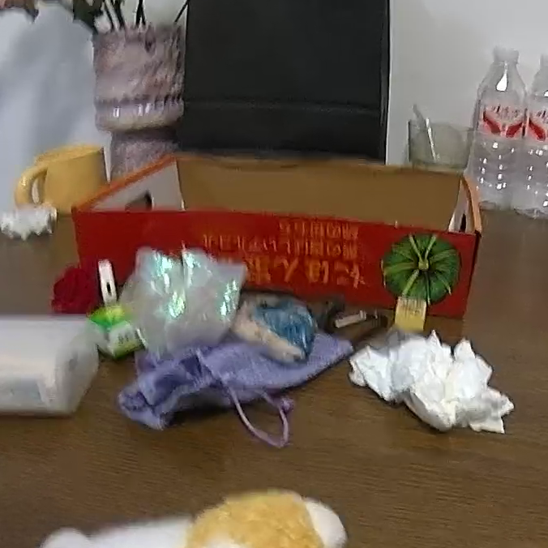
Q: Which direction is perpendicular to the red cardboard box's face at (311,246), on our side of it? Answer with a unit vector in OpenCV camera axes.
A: (-0.23, 0.39, -0.89)
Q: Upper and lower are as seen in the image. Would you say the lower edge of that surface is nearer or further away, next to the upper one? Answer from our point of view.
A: further away
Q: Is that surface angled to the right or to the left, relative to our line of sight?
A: left
